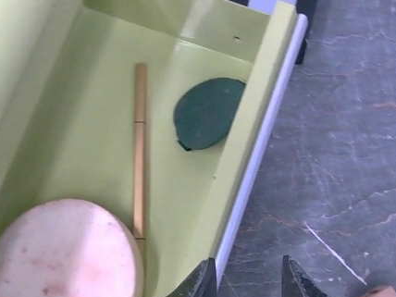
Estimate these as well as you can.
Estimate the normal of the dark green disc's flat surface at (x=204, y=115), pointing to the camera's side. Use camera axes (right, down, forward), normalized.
[-0.24, -0.39, -0.89]
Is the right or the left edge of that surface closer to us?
right
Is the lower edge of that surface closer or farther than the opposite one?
closer
